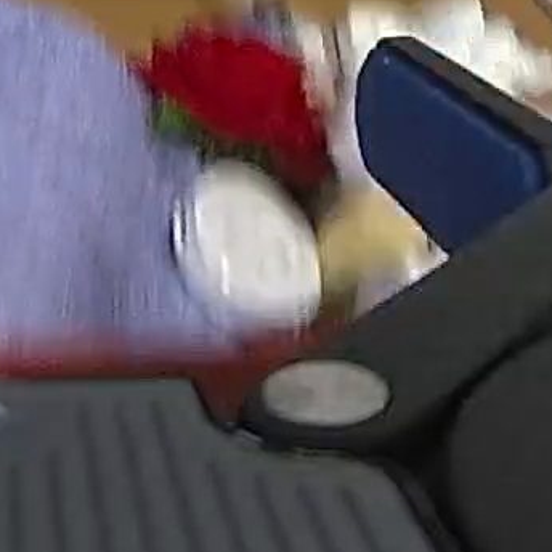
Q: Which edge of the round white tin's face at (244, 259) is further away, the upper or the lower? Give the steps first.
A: Normal (right, down, forward): [0.45, -0.58, -0.68]
Result: the upper edge
